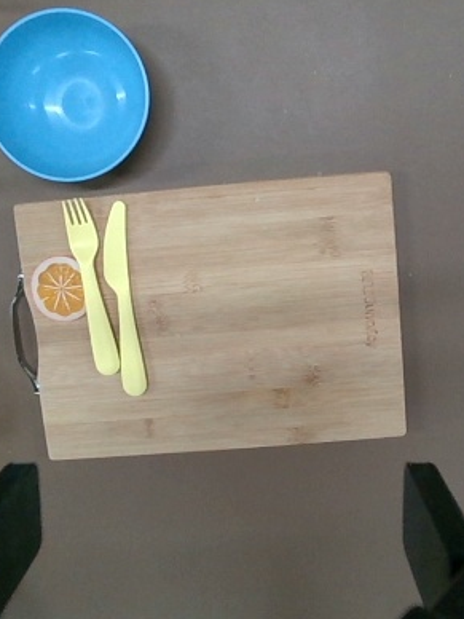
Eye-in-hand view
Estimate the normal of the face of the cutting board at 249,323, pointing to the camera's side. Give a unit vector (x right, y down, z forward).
[-0.07, 0.23, -0.97]
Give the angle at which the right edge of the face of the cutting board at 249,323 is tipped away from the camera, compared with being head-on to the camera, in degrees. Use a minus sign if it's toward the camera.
-3
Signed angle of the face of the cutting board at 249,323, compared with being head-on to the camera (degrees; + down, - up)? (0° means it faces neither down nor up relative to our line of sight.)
15
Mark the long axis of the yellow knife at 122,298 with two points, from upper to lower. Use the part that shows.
108,202 and 137,395
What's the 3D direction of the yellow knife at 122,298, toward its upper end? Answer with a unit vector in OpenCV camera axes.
[-0.13, -0.97, -0.20]
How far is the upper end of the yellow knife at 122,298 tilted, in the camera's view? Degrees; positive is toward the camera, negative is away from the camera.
9
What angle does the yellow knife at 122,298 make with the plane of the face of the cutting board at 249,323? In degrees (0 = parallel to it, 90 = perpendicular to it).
1 degree
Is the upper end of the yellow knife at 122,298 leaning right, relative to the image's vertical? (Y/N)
N
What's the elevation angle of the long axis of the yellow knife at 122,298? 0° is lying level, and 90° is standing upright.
1 degree
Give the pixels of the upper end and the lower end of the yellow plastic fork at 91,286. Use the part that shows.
75,198 and 108,375
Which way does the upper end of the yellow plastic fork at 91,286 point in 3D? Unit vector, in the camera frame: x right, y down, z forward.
[-0.16, -0.97, -0.20]
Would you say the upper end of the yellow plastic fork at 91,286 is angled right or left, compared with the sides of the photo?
Left
